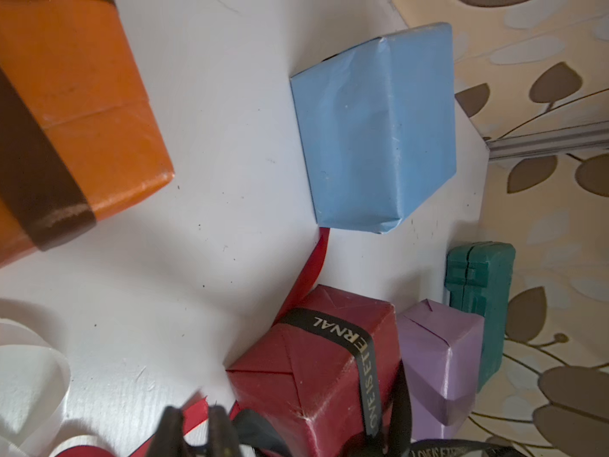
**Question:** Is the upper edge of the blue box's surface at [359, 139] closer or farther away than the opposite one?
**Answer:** Closer.

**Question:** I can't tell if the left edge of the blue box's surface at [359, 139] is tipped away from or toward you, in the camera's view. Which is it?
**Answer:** Away from me.

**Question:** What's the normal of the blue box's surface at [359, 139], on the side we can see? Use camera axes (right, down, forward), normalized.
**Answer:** [-0.53, 0.35, -0.77]

